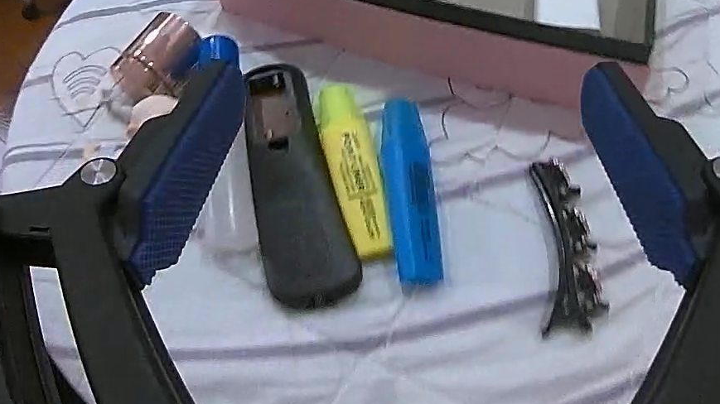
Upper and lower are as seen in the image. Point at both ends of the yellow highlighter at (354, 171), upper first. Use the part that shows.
(332, 84) and (378, 257)
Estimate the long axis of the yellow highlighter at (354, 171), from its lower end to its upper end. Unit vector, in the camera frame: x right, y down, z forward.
x=-0.22, y=-0.90, z=0.38
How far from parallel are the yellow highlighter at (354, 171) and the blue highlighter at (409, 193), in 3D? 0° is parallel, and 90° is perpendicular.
9°
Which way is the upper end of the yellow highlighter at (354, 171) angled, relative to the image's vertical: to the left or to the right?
Left
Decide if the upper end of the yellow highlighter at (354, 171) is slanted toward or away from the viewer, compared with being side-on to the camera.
Away
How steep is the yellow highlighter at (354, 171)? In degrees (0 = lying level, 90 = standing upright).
3°
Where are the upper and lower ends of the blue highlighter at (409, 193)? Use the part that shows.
(396, 99) and (423, 285)
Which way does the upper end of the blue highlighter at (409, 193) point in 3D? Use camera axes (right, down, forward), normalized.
x=-0.06, y=-0.91, z=0.41
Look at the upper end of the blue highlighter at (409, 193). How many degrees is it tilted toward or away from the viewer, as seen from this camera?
Away by 26°
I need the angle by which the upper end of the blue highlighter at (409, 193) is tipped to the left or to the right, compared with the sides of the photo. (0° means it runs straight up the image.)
Left by 8°
